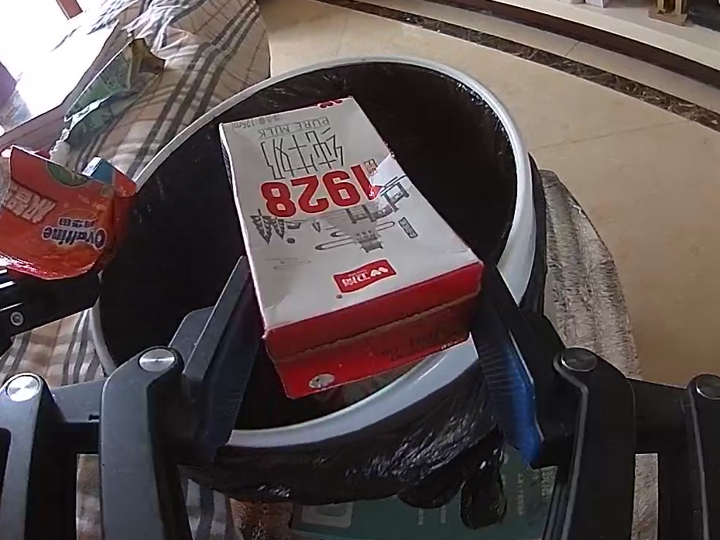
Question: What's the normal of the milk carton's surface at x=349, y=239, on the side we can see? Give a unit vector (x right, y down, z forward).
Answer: [-0.12, -0.65, -0.75]

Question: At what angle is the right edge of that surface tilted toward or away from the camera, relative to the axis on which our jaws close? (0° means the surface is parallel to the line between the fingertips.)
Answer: 7° toward

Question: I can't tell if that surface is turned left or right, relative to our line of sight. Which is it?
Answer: left

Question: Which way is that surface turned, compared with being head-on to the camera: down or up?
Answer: up

